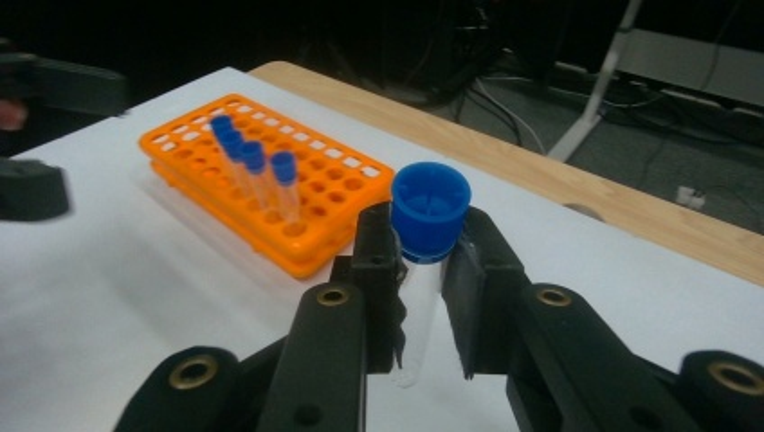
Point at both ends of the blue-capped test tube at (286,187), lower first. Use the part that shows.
(290,222) and (282,151)

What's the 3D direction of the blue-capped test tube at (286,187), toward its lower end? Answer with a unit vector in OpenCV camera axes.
(-0.11, 0.62, 0.78)

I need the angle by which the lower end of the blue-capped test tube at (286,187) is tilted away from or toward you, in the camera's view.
48 degrees away from me

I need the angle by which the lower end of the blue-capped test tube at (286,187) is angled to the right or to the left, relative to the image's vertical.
7 degrees to the right

